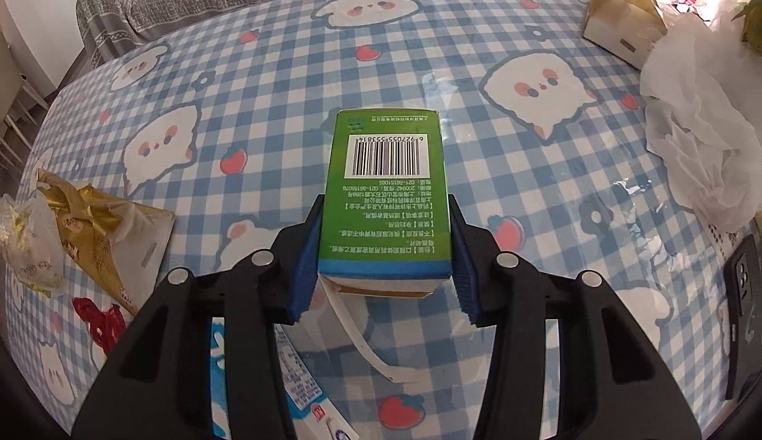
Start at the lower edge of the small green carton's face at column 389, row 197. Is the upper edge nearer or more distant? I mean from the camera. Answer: More distant.
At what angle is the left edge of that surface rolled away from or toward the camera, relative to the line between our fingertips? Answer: 4 degrees away from the camera.
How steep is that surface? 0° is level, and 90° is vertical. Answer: 1 degree.
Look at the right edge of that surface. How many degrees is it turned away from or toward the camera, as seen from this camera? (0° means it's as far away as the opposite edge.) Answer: 4 degrees toward the camera.
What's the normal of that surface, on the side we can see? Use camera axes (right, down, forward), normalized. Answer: (-0.09, -0.33, -0.94)
